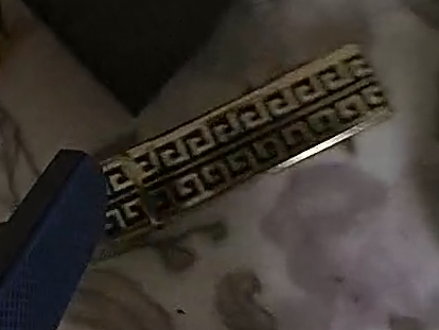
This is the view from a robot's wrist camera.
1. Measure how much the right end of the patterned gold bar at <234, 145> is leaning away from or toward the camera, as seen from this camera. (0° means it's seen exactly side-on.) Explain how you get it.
Ends: right <375, 73>; left <91, 213>
Axis, left to right (right, down, forward): x=0.89, y=-0.45, z=-0.11
Result: toward by 5°
